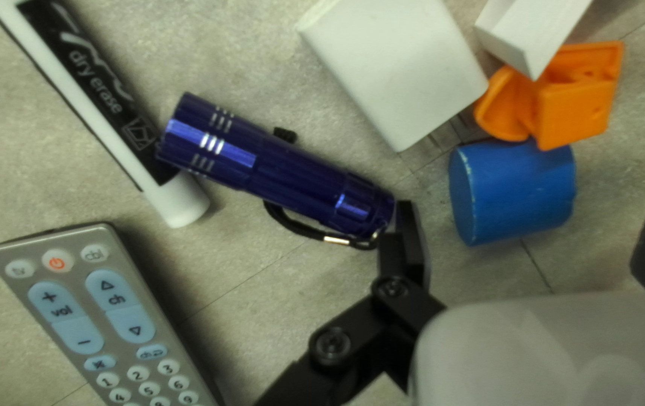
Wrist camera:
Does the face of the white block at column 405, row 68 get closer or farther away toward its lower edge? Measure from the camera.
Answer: Farther away
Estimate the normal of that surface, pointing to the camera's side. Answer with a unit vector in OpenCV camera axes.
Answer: (0.04, 0.56, -0.83)
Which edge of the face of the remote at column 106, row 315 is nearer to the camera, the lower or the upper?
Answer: Upper
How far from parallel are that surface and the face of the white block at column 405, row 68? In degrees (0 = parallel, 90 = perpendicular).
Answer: 5 degrees
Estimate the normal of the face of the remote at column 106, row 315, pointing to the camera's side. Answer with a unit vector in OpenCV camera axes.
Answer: (0.04, 0.49, -0.87)
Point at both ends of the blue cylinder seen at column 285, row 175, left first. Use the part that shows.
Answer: column 168, row 123 and column 390, row 221
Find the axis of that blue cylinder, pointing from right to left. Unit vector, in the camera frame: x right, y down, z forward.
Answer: (-0.87, -0.37, -0.34)
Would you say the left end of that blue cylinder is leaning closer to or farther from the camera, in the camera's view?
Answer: Closer
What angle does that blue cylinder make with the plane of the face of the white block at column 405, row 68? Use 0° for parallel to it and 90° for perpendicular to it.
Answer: 2 degrees
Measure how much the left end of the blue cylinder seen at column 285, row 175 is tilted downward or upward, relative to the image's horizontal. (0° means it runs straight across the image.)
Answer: Up by 24 degrees
